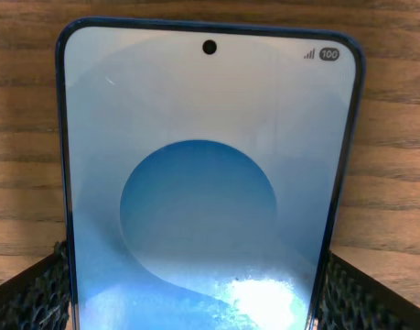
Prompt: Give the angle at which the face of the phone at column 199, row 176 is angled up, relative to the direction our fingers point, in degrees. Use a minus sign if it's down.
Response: 9

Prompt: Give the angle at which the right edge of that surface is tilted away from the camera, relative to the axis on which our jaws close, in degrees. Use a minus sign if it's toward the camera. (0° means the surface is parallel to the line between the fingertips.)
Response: -1

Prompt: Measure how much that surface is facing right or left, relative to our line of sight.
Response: 0°.

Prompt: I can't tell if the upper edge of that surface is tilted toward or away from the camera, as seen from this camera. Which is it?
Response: Toward.

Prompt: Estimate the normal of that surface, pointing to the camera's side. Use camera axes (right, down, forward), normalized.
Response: (0.03, 0.30, -0.95)

